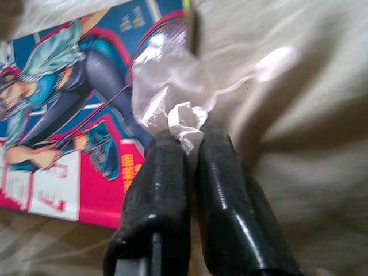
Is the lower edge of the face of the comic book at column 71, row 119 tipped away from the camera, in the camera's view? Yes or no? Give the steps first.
Normal (right, down, forward): x=-0.43, y=-0.26, z=-0.87
Result: no

